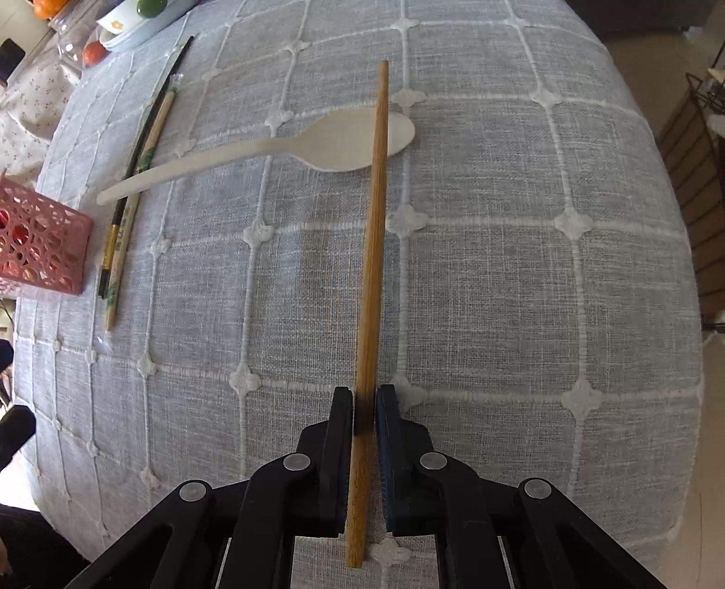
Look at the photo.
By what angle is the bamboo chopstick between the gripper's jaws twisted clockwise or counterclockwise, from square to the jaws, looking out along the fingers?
4° clockwise
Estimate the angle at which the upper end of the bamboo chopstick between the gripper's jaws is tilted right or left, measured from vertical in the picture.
3° right
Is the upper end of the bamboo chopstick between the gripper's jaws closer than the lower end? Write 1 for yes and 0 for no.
0
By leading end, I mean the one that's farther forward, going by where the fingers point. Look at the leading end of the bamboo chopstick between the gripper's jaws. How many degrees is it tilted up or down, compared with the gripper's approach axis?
67° up
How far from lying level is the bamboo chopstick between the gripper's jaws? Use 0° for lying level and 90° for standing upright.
0°
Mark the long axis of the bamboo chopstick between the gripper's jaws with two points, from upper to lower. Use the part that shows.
x=384, y=60 and x=354, y=567
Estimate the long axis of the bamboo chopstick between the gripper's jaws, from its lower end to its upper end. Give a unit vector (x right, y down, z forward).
[0.06, -0.98, 0.17]
